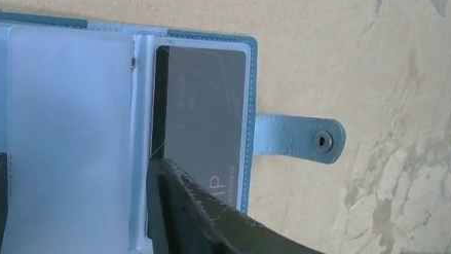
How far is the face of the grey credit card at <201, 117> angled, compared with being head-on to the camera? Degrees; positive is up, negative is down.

-10

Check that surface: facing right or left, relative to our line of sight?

right

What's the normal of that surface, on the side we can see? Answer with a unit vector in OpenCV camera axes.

[0.70, 0.14, -0.70]

